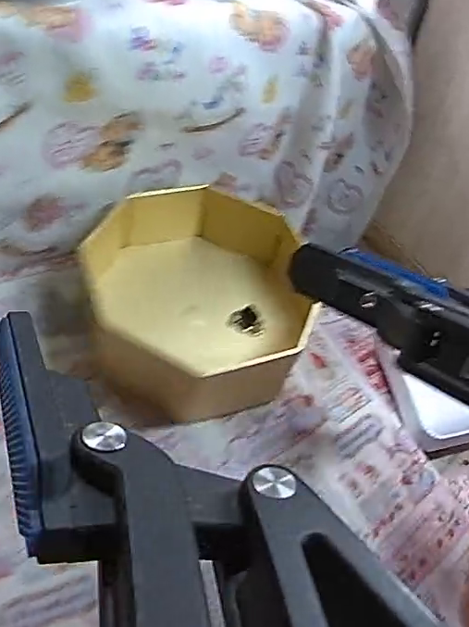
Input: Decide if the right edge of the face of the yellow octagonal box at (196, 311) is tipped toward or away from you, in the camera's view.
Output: Away from me
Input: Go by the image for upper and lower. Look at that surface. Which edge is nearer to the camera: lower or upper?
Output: The lower edge
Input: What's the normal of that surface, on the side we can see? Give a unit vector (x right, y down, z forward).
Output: x=0.27, y=-0.64, z=-0.72
